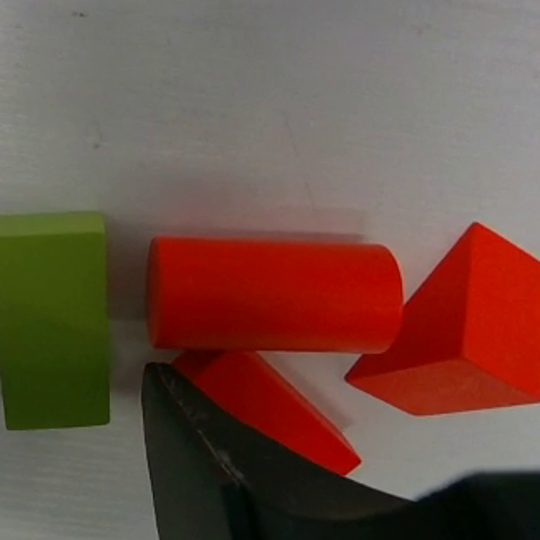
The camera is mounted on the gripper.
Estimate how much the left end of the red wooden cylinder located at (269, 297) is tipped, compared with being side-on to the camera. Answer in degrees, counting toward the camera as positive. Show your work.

Ends: left (148, 296); right (402, 299)
Axis, right to left (right, down, forward): [-0.95, -0.02, -0.31]
Result: 19

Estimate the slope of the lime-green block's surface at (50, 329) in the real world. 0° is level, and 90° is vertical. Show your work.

Normal (right, down, forward): [0.28, 0.36, -0.89]
Up: [0.28, 0.39, -0.88]
Result: 2°

